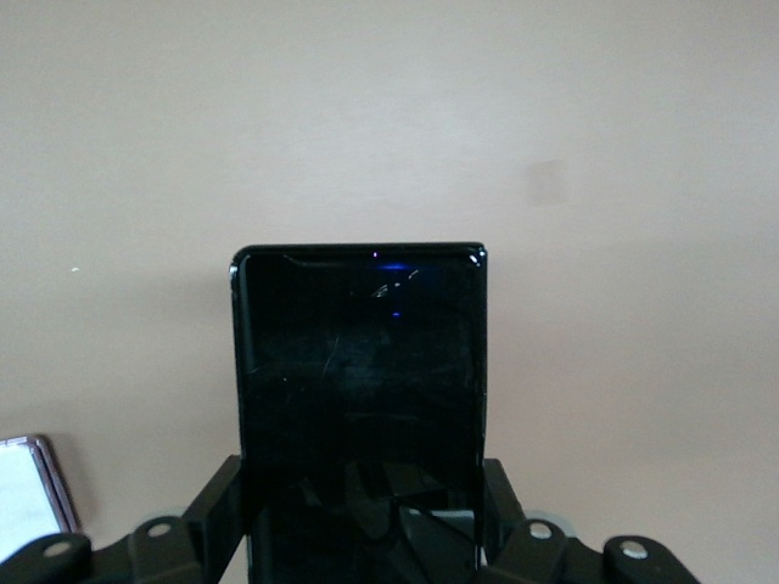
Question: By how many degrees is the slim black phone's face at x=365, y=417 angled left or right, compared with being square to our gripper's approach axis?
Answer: 1° left

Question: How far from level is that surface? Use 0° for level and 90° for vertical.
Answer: 8°

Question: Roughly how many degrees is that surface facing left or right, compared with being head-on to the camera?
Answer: 5° left

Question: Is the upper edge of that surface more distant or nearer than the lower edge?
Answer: Nearer

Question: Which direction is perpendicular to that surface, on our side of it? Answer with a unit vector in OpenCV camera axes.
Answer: [-0.03, 0.07, -1.00]

